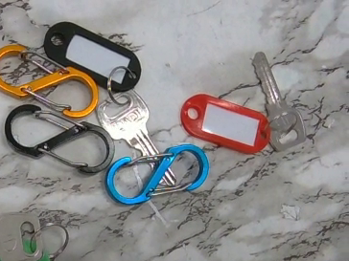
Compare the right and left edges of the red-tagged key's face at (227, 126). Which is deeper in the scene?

Right.

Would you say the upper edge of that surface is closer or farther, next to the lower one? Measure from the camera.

Farther.

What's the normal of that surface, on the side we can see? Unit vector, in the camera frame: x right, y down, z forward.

[0.42, -0.24, -0.87]

